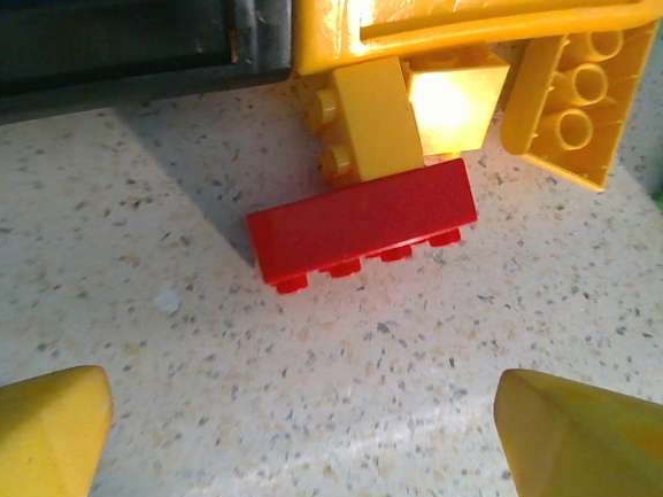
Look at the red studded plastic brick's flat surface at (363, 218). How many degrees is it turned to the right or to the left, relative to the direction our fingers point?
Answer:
12° right
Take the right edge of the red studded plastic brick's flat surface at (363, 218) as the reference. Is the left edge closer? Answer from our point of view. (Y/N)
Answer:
Y
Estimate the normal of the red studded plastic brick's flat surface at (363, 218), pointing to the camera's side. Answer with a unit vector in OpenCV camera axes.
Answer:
(0.24, 0.04, -0.97)
